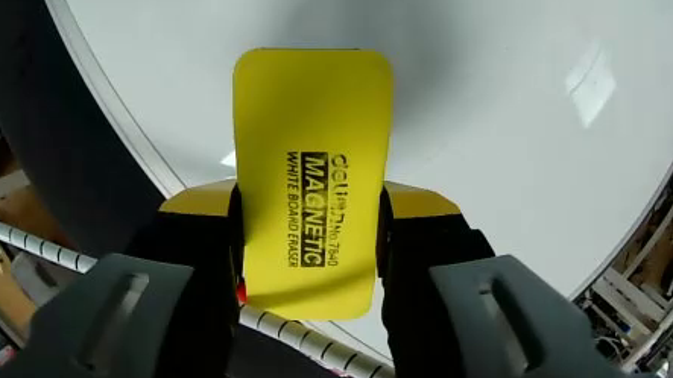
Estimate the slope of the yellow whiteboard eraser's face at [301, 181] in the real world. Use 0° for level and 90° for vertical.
4°
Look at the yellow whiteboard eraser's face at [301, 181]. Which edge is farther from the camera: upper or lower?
lower
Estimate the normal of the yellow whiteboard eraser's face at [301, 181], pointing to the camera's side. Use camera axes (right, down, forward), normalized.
x=0.10, y=0.38, z=-0.92
